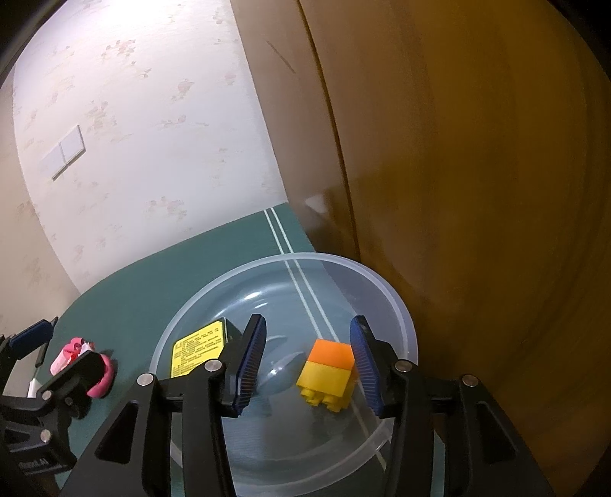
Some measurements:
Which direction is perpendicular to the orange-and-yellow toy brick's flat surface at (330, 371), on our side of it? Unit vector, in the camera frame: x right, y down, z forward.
[-0.26, -0.78, -0.57]
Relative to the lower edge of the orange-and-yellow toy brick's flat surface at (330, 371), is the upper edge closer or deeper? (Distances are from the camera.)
deeper
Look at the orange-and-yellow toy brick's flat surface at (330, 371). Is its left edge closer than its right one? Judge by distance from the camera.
no
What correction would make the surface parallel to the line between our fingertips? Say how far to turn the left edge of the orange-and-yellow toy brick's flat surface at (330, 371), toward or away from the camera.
turn it toward the camera by 16°
